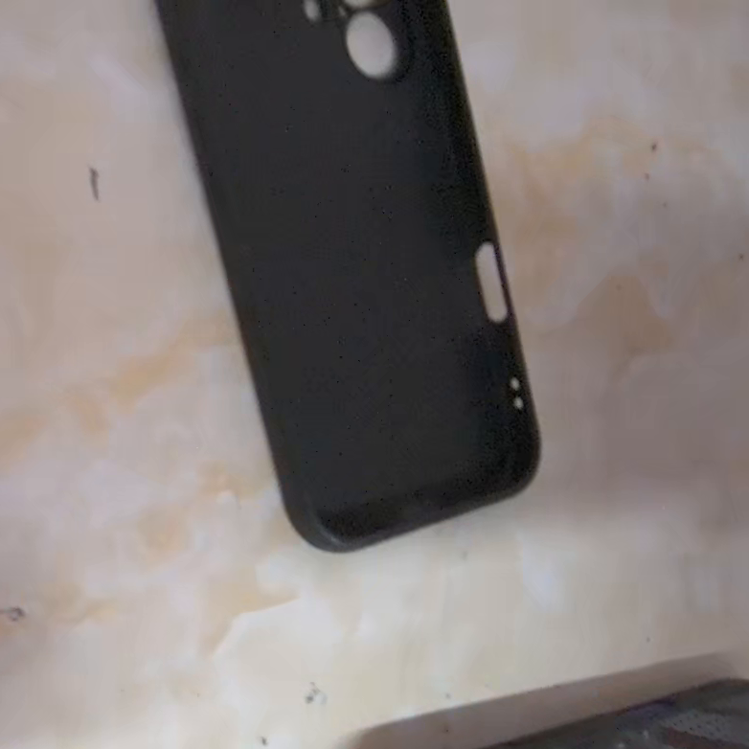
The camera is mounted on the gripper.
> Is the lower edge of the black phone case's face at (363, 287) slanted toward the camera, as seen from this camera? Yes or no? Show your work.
Normal (right, down, forward): (0.61, -0.26, -0.75)
Result: yes
